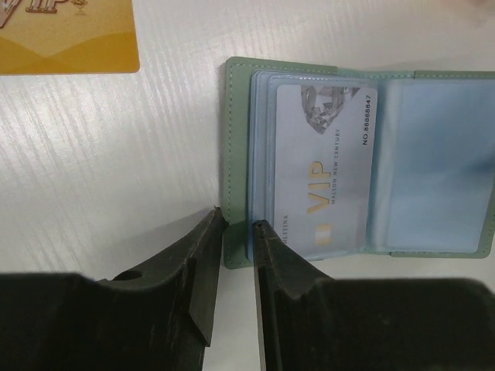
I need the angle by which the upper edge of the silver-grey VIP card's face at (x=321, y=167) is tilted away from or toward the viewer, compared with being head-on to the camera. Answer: 8 deg toward
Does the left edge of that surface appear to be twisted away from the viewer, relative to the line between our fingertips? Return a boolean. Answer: False
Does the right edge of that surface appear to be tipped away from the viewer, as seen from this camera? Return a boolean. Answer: True
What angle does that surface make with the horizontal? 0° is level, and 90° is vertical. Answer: 3 deg
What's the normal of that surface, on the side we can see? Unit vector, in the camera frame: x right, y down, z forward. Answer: (0.24, 0.18, -0.95)
